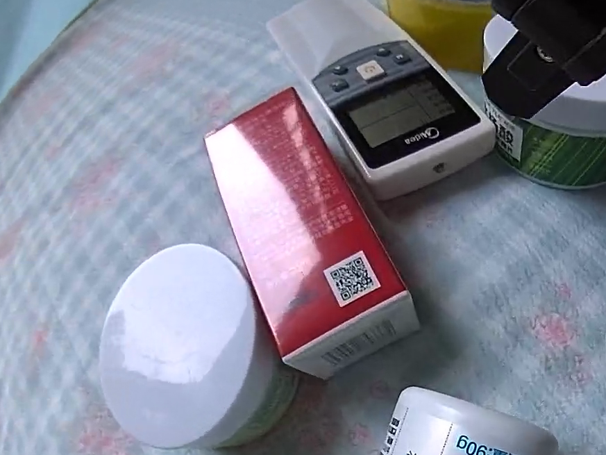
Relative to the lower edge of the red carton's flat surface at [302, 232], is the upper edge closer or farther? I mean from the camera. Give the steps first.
Normal (right, down, forward): (-0.28, -0.46, -0.84)
Result: farther
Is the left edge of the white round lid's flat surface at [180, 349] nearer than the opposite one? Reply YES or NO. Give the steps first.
Normal (right, down, forward): (-0.31, -0.45, -0.84)
Result: NO
